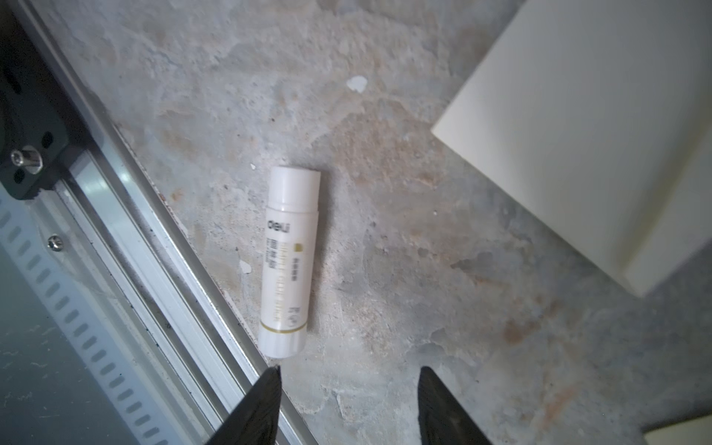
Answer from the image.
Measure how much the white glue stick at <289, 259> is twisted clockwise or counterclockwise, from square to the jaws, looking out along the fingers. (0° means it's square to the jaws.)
Clockwise by 7 deg.
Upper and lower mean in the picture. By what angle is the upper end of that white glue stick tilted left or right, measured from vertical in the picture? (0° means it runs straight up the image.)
Right by 4 deg.
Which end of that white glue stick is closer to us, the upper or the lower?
Upper.
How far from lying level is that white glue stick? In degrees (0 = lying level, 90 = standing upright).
1 deg.
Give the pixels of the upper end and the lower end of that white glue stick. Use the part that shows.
<295, 167> and <282, 358>
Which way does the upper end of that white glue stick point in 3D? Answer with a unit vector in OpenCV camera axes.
x=0.13, y=-0.98, z=-0.15
